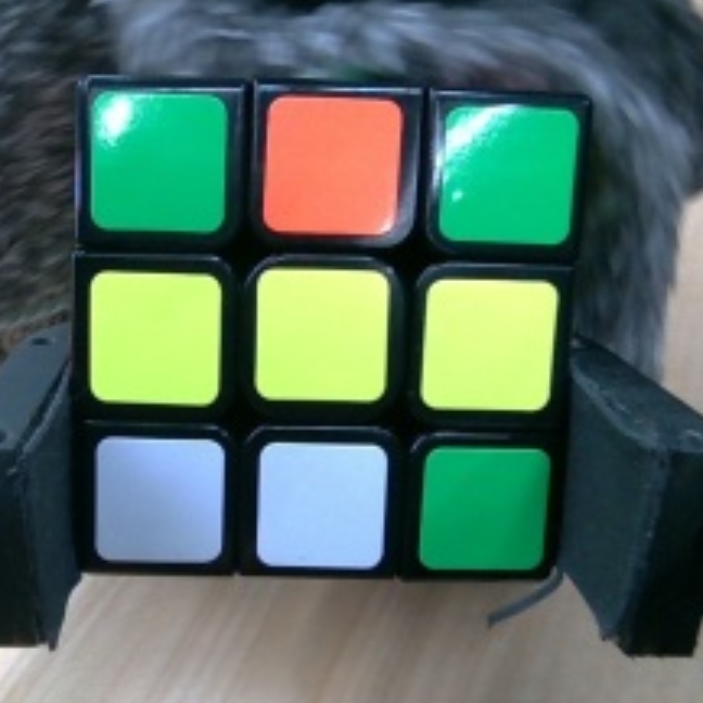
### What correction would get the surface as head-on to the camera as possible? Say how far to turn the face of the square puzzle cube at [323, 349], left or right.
Turn it 6° left

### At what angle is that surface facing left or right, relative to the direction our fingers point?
2° left

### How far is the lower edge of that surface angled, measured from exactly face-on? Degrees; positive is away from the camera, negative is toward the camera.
7

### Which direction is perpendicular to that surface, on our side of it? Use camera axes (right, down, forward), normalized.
[0.13, 0.13, -0.98]

